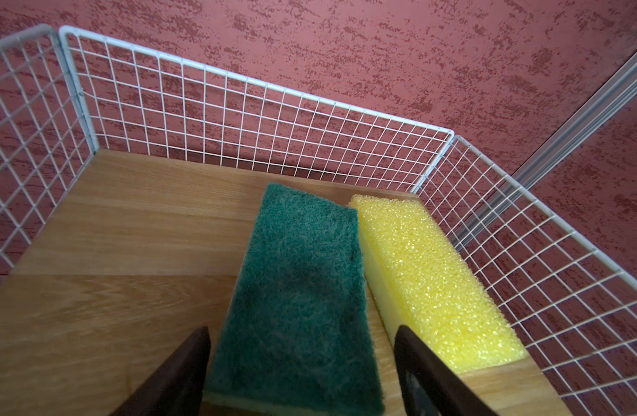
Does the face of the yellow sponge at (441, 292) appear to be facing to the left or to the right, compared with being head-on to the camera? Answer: right
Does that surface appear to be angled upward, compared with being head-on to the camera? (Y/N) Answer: Y
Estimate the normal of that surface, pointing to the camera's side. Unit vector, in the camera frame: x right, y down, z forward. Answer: [0.31, -0.70, -0.64]
